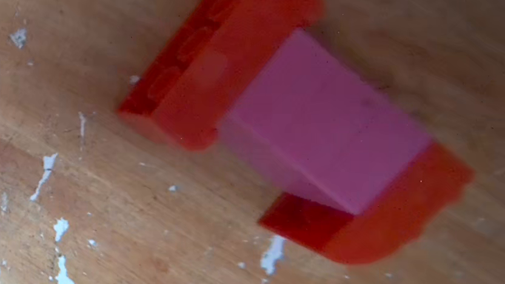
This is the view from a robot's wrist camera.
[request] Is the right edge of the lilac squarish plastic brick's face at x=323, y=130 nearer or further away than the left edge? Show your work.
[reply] Normal (right, down, forward): x=0.56, y=0.14, z=-0.82
Result: further away
